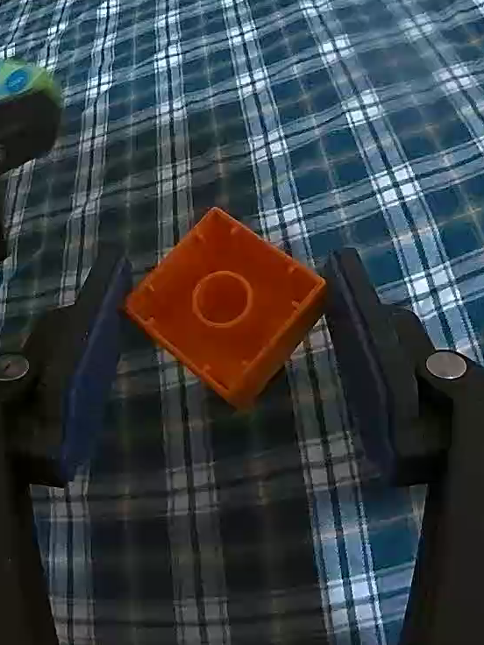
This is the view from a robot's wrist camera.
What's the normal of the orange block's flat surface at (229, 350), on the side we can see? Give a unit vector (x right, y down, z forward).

[-0.14, -0.23, -0.96]

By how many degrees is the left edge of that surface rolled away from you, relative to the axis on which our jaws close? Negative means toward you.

9

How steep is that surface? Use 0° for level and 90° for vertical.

14 degrees.

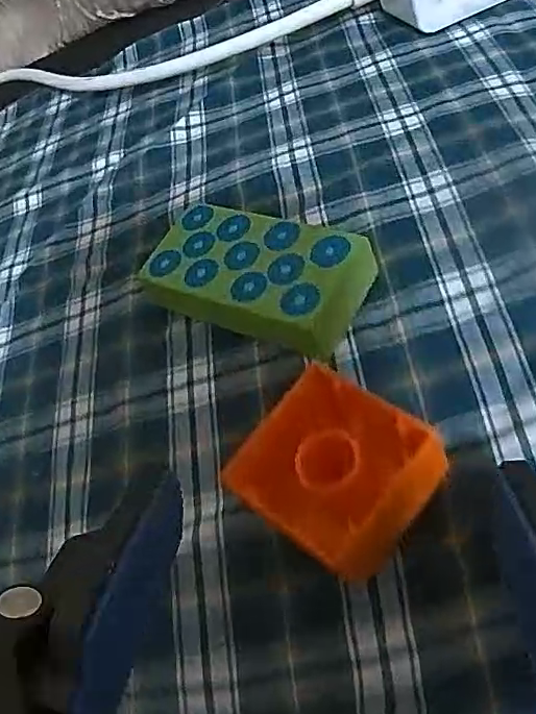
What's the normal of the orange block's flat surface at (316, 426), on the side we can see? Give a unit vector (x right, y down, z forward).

[-0.35, -0.49, -0.80]

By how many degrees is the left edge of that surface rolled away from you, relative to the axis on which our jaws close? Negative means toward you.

15

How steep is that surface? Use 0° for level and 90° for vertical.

2 degrees.

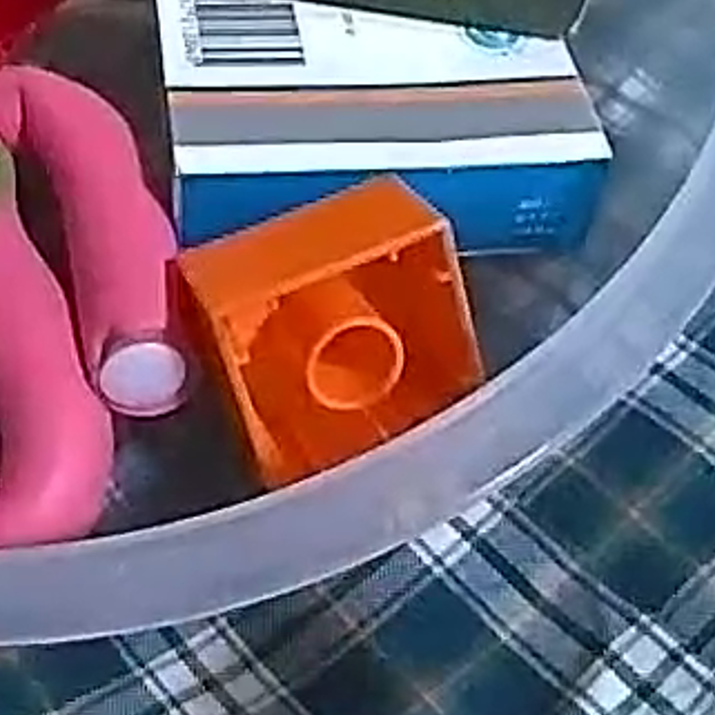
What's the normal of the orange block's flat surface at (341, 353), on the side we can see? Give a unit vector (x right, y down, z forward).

[0.28, 0.38, -0.88]

